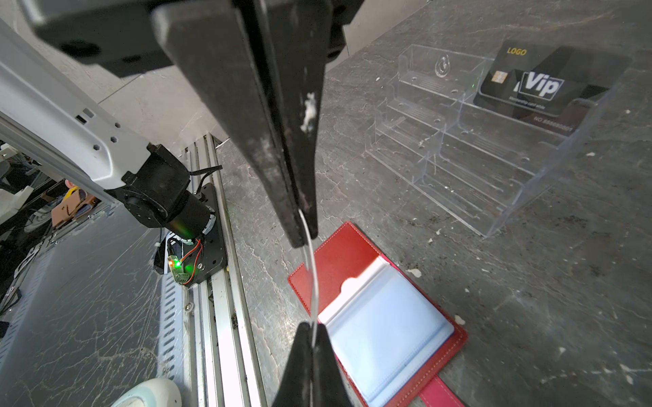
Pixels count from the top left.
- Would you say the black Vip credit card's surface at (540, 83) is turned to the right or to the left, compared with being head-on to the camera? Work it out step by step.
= Normal (right, down, forward): [-0.83, 0.11, -0.55]
Result: left
